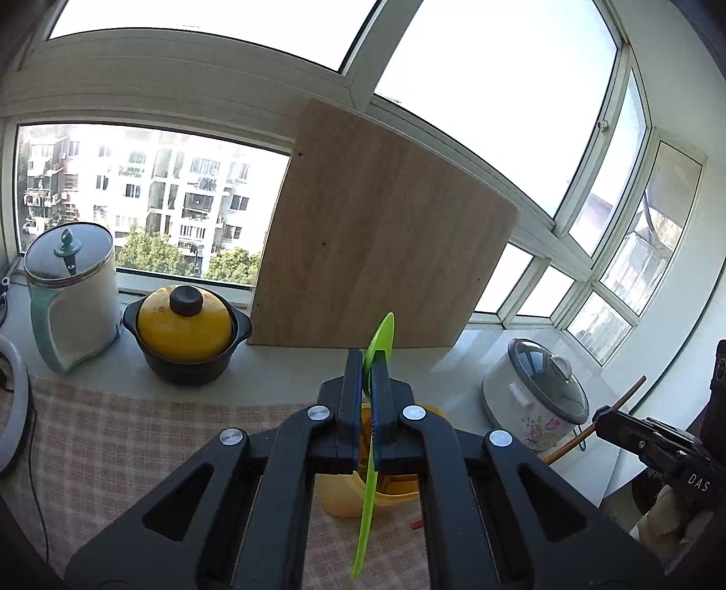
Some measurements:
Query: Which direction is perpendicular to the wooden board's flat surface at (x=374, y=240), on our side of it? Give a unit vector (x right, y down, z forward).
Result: x=0.42, y=0.50, z=-0.76
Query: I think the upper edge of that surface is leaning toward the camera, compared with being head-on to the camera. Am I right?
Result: yes
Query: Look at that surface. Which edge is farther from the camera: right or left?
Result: the right edge
